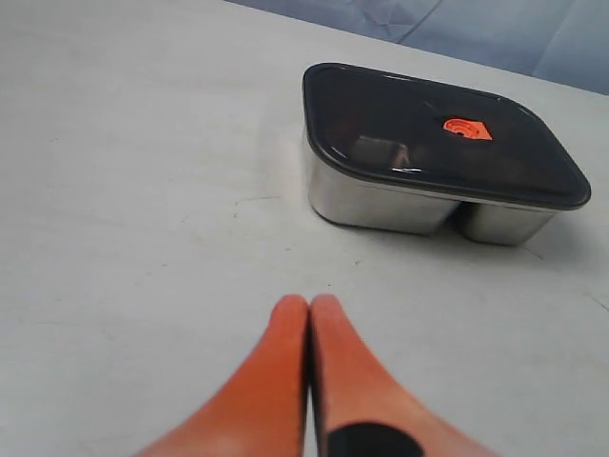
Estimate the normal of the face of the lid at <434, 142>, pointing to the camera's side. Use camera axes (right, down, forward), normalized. [0.22, -0.70, -0.68]
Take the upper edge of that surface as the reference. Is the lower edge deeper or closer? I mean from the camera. closer
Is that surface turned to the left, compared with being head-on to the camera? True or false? false
